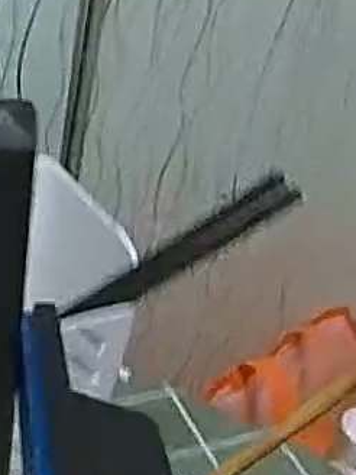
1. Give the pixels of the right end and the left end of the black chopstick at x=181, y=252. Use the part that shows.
x=293, y=182 and x=67, y=320
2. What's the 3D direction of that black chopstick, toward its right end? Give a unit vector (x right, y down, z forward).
(0.78, -0.48, -0.39)
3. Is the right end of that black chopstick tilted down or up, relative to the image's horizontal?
Up
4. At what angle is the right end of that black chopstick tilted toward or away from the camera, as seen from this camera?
24 degrees toward the camera
